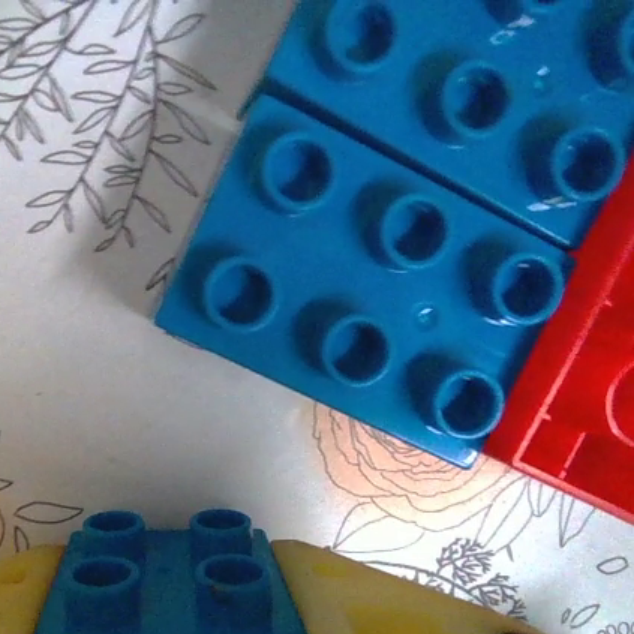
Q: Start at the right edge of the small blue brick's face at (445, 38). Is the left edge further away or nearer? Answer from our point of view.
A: Nearer
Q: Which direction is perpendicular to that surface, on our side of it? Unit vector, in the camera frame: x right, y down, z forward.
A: [0.31, 0.06, -0.95]
